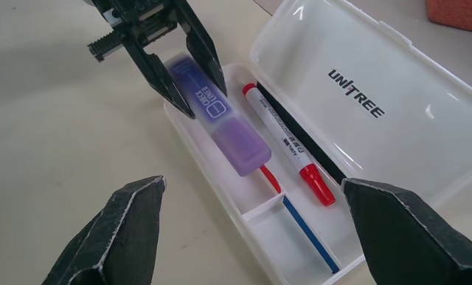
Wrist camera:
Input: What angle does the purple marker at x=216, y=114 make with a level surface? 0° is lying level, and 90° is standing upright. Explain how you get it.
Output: Ends: upper x=173, y=56; lower x=257, y=168
Axis, lower to upper (right, down, forward): x=-0.55, y=-0.74, z=0.38
Up: x=0.05, y=-0.59, z=-0.80
Result: 6°
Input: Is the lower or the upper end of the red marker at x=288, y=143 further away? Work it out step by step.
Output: Ends: upper x=246, y=84; lower x=331, y=204
Axis, lower to upper (right, down, forward): x=-0.44, y=-0.74, z=0.51
Result: the upper end
